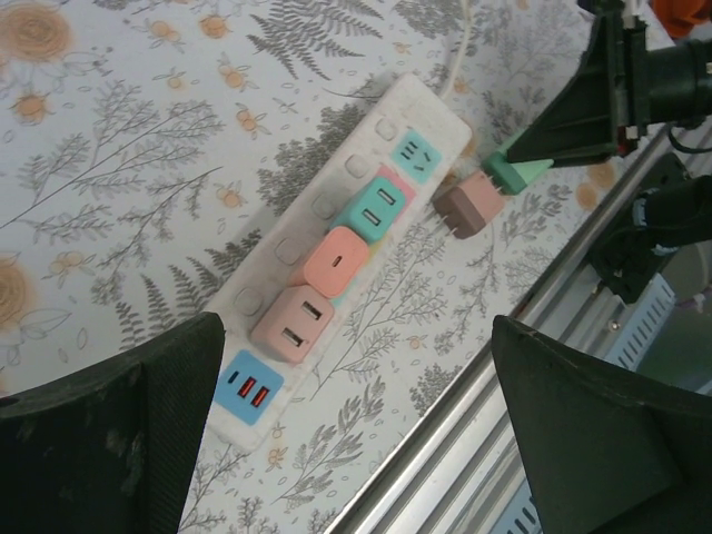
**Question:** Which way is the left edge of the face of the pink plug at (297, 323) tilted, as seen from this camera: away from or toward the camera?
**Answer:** Toward

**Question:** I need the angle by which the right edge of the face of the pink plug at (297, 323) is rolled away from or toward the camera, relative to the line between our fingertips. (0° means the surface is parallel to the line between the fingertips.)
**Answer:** Away by 26°

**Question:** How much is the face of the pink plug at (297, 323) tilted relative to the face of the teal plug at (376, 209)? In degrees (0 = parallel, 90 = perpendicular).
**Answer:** 4°

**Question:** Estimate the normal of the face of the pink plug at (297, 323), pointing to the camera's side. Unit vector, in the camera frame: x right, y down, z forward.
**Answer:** x=0.43, y=-0.13, z=-0.90

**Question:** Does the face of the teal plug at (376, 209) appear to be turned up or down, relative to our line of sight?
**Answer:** Up

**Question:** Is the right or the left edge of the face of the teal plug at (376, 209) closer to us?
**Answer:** Left

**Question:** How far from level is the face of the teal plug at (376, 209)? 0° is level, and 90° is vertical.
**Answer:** 1°

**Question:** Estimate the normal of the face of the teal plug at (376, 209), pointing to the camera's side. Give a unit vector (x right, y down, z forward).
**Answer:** x=0.39, y=-0.18, z=-0.90

